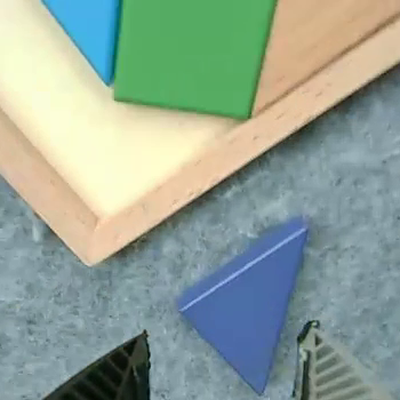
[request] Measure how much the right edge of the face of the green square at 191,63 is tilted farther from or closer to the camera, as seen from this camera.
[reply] Farther by 1°
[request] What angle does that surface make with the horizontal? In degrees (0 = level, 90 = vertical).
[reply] 1°
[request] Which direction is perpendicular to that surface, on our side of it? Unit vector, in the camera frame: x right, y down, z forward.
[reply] (0.04, 0.34, -0.94)
